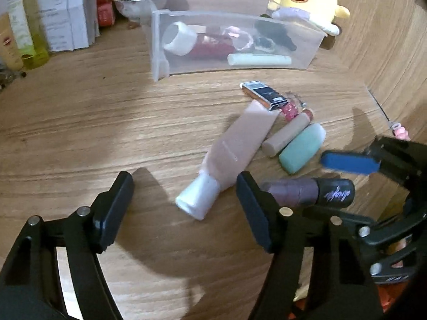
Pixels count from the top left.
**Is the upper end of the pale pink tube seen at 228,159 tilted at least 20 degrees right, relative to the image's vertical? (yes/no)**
Yes.

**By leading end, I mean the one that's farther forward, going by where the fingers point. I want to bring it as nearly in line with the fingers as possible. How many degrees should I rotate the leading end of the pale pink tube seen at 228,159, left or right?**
Turn it left by 41 degrees.

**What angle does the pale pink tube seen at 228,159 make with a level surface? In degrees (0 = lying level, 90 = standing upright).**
7 degrees.

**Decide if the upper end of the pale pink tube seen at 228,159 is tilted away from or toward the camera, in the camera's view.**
Away.

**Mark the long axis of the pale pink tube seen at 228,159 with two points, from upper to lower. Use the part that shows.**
267,102 and 185,212

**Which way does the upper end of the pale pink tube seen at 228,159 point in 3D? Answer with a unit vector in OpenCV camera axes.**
(0.52, -0.62, 0.60)

